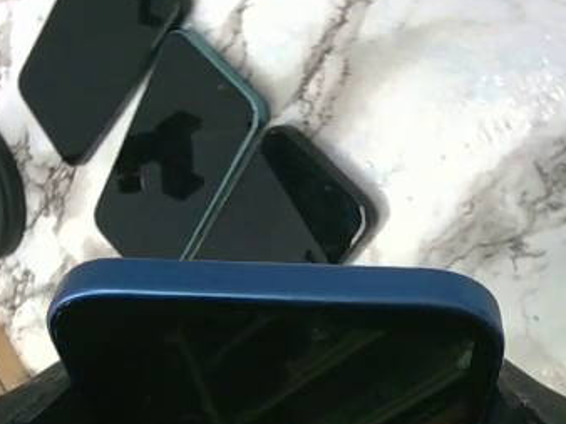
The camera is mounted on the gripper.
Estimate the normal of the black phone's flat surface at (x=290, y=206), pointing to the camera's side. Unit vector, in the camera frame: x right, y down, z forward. (-0.58, 0.26, -0.77)
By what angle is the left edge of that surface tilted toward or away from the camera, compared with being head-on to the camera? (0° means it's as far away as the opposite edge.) 36° away from the camera.
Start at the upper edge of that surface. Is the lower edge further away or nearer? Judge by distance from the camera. Further away.
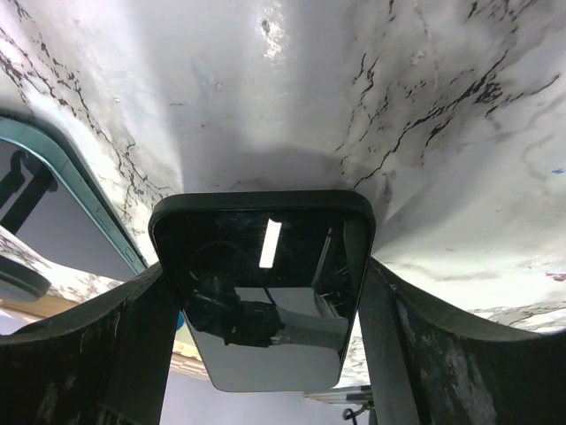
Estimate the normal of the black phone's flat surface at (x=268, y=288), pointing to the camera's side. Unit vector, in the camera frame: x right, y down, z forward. (0.00, 0.65, -0.76)
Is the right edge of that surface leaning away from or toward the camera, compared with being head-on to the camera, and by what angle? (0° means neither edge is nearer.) 2° toward the camera.
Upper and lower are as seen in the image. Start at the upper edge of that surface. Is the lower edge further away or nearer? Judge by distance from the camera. Further away.
